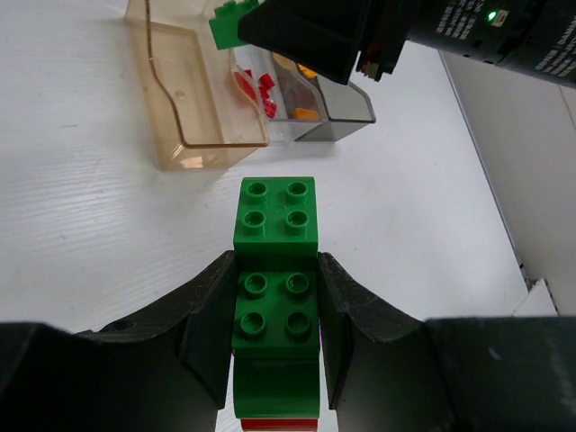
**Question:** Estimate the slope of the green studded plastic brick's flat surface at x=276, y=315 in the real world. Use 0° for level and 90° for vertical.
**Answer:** 41 degrees

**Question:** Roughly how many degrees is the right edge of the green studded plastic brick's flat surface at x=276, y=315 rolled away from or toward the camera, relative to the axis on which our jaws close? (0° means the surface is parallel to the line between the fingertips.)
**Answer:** 2 degrees away

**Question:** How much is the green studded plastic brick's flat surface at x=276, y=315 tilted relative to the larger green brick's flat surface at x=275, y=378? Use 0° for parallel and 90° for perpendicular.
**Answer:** 30 degrees

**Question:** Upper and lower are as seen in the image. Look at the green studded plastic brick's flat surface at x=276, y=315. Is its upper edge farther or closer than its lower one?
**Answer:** Farther

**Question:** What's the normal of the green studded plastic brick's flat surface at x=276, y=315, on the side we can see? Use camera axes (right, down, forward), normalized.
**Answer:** (0.02, -0.65, -0.76)

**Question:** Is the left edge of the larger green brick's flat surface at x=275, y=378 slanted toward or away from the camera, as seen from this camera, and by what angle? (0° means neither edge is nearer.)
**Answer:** 2 degrees away

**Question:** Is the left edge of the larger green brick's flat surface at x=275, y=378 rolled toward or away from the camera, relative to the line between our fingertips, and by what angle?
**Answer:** 1 degree toward

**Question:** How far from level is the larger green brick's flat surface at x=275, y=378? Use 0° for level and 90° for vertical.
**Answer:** 36 degrees

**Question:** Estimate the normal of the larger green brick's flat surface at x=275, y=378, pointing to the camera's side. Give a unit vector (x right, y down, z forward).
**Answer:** (0.00, -0.17, -0.98)

